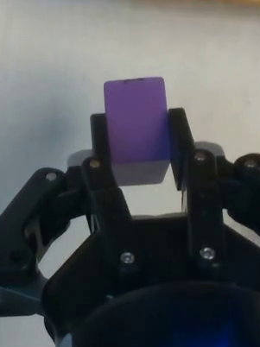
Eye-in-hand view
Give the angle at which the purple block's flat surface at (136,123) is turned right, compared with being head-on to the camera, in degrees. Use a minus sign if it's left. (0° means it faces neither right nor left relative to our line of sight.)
2

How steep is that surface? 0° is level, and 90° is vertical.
42°

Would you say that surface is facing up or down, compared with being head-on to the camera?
up

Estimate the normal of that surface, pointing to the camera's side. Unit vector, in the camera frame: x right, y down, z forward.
[0.03, -0.33, -0.94]

